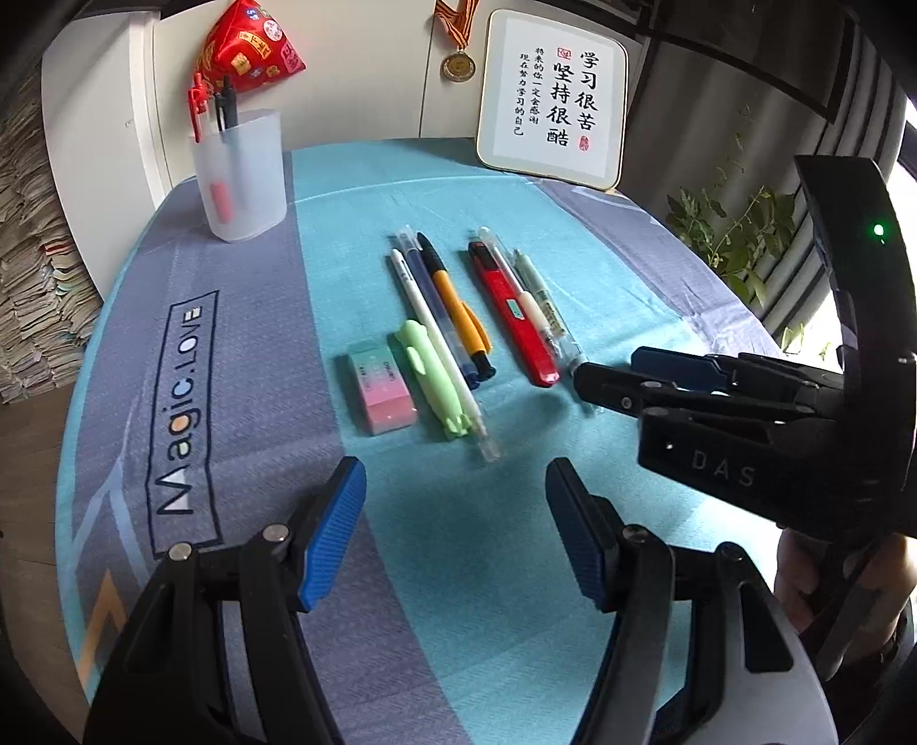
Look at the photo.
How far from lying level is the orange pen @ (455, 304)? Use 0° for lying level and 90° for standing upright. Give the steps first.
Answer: Ends: upper (416, 233); lower (493, 376)
Axis, lower to upper (right, down, forward): (-0.36, -0.78, 0.52)
Up: (0.13, -0.61, -0.78)
Result: 1°.
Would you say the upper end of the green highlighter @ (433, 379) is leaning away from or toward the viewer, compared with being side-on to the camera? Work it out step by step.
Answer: Ends: upper (406, 321); lower (460, 437)
Axis, lower to upper (right, down, forward): (-0.41, -0.79, 0.46)
Result: Away.
